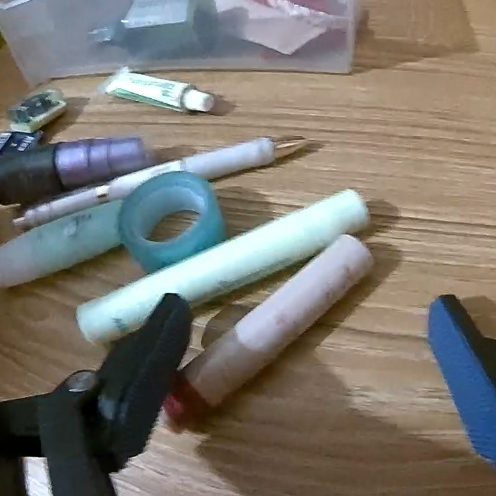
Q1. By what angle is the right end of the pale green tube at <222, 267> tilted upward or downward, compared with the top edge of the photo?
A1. 22 degrees up

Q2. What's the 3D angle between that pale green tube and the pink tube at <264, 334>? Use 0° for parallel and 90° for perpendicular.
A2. 20 degrees

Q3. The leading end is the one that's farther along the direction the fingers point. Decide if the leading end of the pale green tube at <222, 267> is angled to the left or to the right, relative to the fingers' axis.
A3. right

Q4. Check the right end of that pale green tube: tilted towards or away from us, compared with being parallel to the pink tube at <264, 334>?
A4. towards

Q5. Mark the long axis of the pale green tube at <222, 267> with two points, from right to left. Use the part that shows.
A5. <367, 207> and <77, 323>

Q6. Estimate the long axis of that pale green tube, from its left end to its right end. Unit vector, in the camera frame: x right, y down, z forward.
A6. [0.93, -0.37, 0.05]

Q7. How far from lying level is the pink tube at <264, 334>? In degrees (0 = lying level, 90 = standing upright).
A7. 1 degree

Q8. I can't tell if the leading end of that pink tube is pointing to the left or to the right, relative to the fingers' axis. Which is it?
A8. right

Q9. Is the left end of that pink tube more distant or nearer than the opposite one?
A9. nearer

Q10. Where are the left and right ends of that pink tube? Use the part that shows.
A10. <162, 419> and <363, 244>

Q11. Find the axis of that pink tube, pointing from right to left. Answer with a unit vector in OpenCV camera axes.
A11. [-0.76, 0.60, -0.24]

